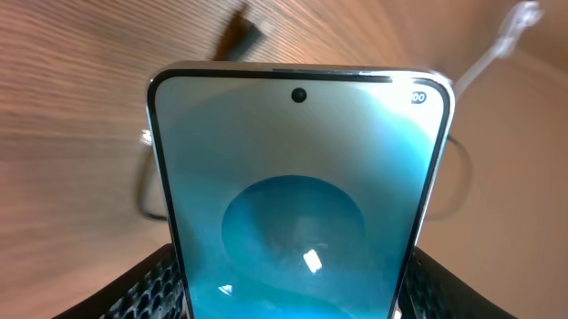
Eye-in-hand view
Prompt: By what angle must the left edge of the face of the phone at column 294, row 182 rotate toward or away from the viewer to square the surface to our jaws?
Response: turn it toward the viewer by 1 degree

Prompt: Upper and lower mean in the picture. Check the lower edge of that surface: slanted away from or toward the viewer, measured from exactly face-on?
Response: away

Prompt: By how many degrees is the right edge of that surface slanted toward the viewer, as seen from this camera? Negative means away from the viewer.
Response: 1

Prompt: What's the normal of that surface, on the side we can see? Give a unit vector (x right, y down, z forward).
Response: (-0.05, 0.42, -0.91)

